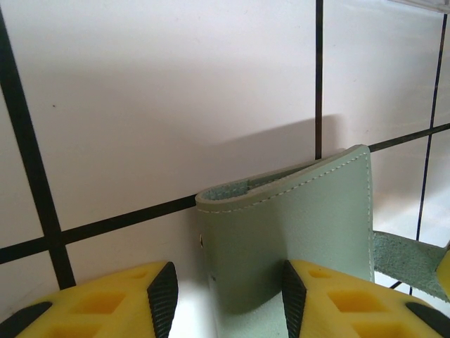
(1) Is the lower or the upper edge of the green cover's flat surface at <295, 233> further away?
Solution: lower
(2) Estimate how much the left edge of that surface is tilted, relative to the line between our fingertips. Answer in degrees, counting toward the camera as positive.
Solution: 27
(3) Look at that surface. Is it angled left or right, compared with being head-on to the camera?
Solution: right
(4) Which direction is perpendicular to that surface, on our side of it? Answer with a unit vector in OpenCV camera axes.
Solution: [0.46, 0.17, -0.87]
